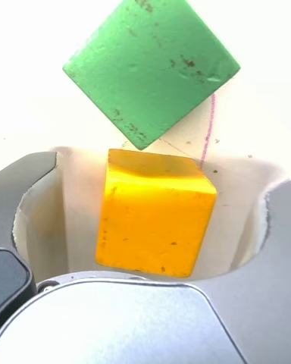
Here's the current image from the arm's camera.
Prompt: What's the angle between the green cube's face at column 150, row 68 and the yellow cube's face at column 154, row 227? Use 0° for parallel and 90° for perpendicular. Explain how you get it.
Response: Normal (right, down, forward): x=0.07, y=0.41, z=-0.91
Other normal: x=0.08, y=0.37, z=-0.93
Result: 2 degrees

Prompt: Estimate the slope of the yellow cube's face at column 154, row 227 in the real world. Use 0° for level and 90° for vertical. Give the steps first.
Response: Normal (right, down, forward): x=0.08, y=0.37, z=-0.93
Up: x=0.08, y=0.38, z=-0.92
Result: 1 degree

